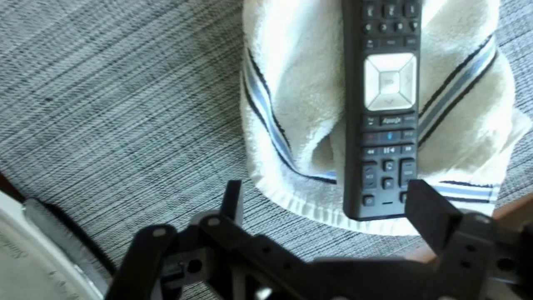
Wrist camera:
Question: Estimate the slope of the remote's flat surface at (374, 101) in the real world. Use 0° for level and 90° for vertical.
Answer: 3 degrees

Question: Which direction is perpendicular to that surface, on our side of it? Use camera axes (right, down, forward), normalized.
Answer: [0.01, 0.20, -0.98]

